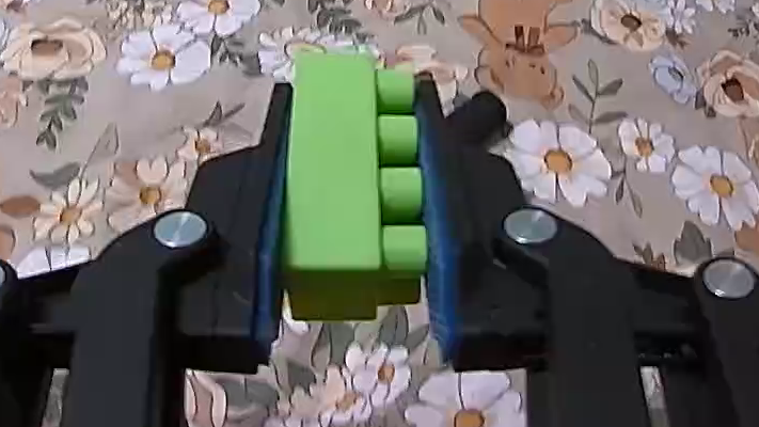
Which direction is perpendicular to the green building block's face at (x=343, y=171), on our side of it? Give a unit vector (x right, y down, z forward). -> [0.05, -0.46, -0.88]
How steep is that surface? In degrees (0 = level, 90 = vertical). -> 3°
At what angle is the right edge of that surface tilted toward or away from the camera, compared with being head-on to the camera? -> away by 1°
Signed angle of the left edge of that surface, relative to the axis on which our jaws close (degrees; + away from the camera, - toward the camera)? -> -1
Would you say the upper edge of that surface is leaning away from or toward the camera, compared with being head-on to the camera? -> away
